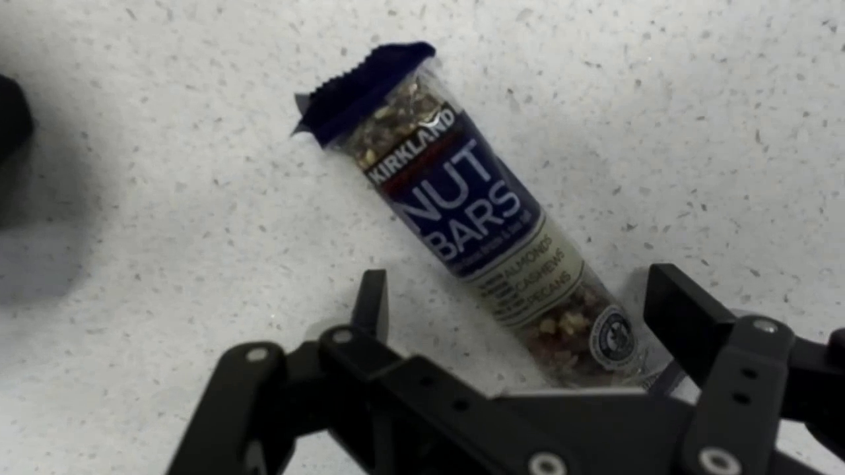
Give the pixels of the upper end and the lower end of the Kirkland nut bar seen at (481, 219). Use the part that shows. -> (341, 54) and (626, 390)
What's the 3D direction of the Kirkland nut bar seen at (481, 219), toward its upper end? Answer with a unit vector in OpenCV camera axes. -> [-0.65, -0.72, -0.26]
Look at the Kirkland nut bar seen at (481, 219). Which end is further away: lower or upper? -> Lower.
